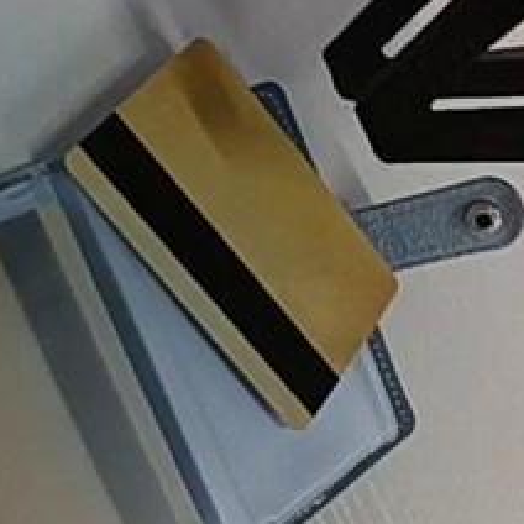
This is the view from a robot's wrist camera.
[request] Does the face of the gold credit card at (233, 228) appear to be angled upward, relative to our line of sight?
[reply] Yep
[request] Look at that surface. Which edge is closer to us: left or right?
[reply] Left
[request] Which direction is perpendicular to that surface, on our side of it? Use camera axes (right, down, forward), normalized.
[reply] (0.59, -0.18, -0.79)
